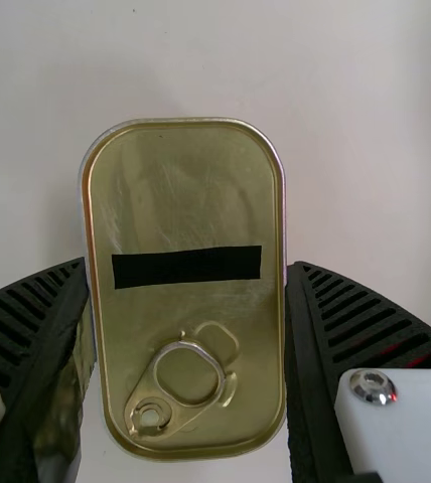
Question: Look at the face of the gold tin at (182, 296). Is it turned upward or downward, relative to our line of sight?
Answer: Down

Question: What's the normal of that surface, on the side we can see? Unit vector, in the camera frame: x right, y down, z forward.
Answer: x=0.07, y=0.10, z=-0.99

